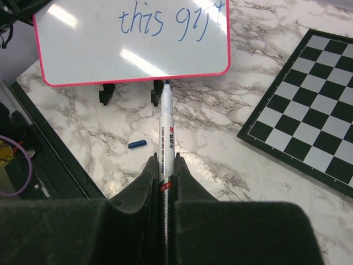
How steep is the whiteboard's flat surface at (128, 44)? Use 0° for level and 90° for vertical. 37°.
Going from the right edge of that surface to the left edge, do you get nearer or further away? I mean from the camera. Further away.
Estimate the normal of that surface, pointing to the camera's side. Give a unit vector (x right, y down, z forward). x=-0.14, y=0.18, z=-0.97
